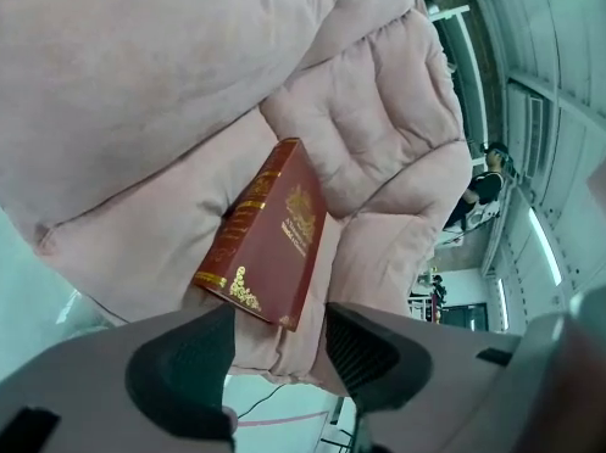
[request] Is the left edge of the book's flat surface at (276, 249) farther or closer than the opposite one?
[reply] closer
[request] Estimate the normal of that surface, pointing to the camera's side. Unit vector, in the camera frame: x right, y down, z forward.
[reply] (0.89, -0.04, -0.46)
